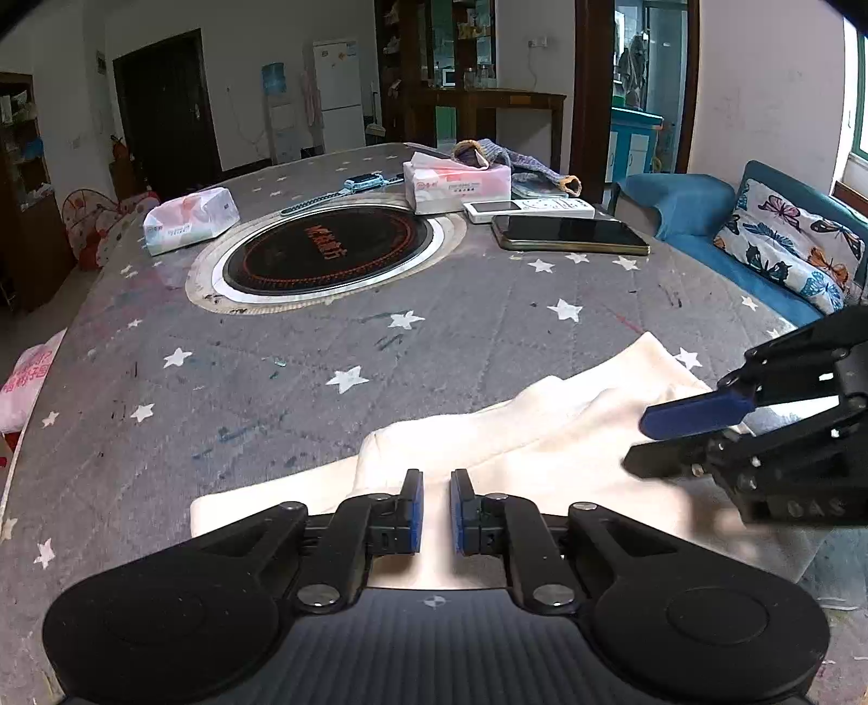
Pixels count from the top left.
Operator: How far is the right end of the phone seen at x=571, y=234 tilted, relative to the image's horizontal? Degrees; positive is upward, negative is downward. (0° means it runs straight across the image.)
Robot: -2
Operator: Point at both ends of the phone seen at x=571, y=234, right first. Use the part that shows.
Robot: x=650, y=239 and x=492, y=234
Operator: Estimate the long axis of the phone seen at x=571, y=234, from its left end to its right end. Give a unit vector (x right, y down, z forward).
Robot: [1.00, -0.07, 0.03]
